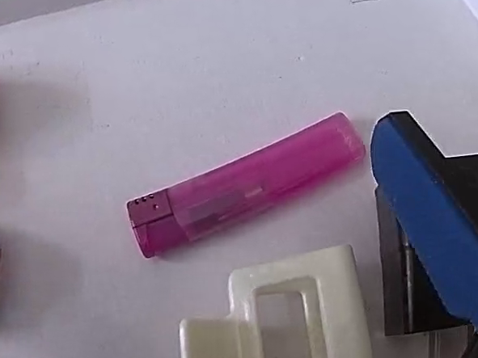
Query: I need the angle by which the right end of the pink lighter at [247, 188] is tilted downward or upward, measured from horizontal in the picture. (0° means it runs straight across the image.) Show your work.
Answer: Ends: right [357, 131]; left [134, 236]
Result: Up by 25 degrees
